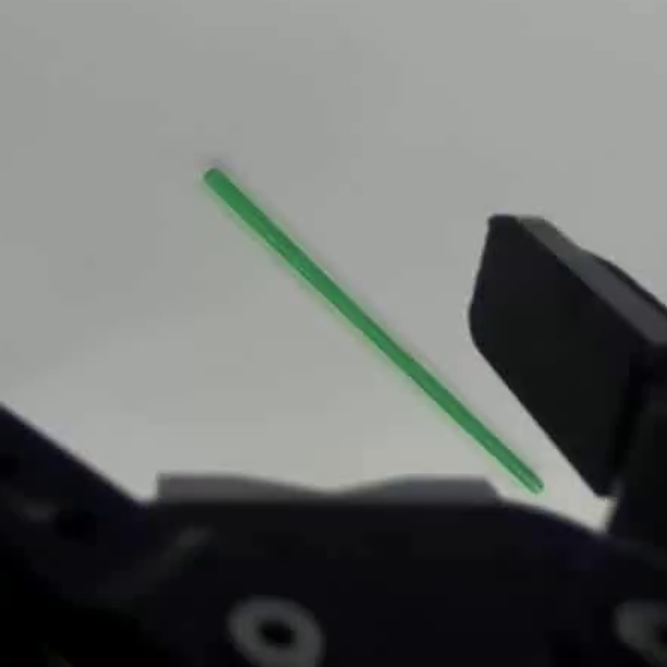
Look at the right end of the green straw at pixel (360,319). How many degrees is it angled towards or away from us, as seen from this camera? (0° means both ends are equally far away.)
39 deg away
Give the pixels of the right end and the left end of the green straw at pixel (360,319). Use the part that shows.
(540,490) and (205,172)
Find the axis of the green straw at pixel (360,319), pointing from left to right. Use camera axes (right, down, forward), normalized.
x=0.58, y=0.56, z=0.60
